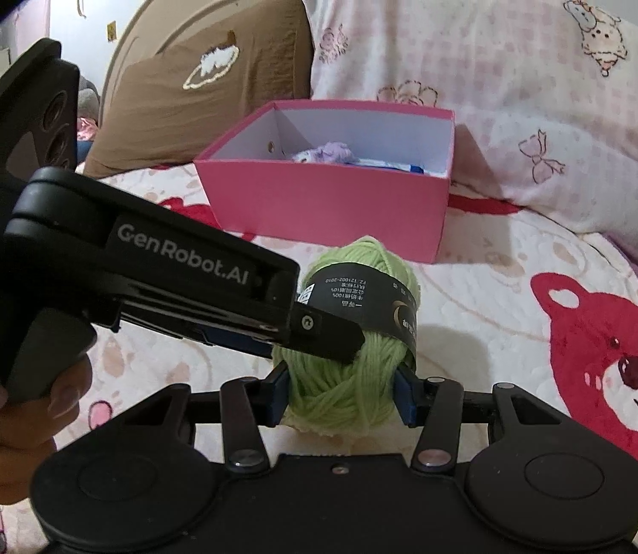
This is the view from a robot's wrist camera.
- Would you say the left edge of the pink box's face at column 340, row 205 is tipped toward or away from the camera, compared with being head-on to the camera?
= Away from the camera.
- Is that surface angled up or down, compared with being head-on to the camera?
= Down.
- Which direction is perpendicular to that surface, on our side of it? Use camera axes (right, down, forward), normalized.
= [-0.34, 0.74, -0.58]
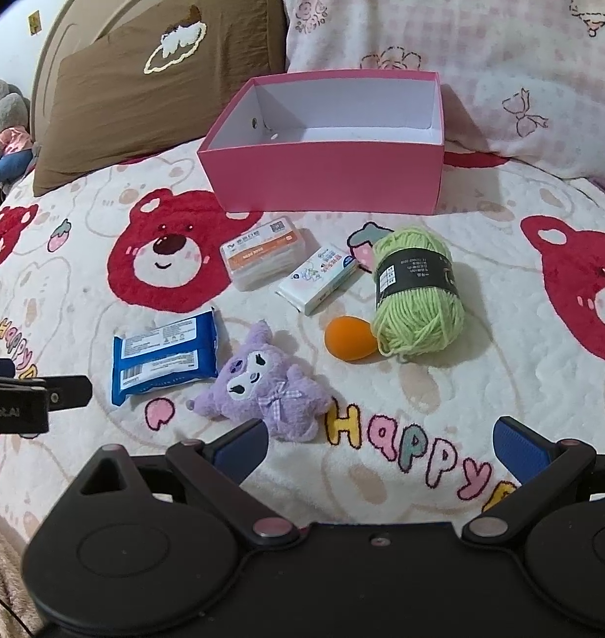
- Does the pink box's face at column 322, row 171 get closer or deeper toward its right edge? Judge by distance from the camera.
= Closer.
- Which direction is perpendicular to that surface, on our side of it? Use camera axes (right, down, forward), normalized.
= [-0.18, 0.88, -0.43]
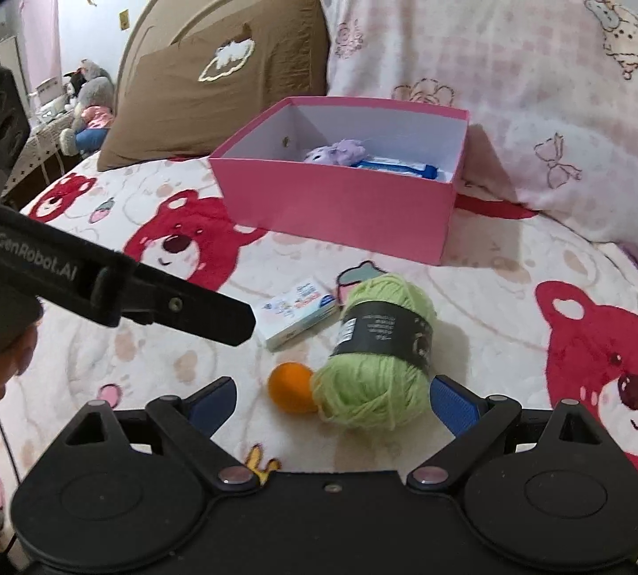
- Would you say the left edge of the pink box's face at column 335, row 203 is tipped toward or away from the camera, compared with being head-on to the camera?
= Away from the camera.
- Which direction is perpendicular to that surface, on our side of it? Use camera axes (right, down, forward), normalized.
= [-0.41, 0.75, -0.51]
